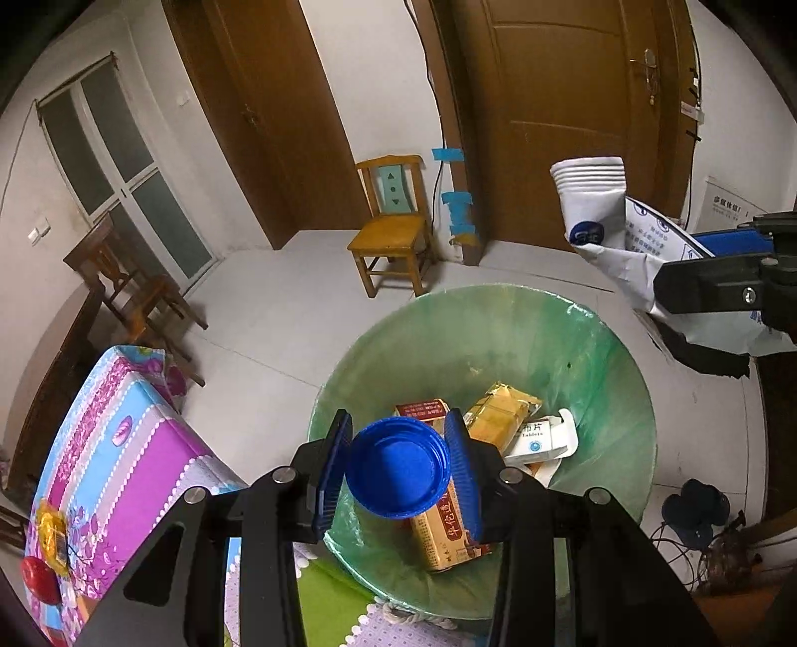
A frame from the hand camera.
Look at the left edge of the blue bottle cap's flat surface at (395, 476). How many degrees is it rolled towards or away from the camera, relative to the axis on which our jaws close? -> away by 1 degree
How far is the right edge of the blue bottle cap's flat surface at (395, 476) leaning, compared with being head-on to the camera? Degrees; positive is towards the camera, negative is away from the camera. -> 1
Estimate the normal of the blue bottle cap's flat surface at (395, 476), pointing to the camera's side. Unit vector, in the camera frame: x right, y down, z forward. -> (-0.01, -0.53, -0.85)
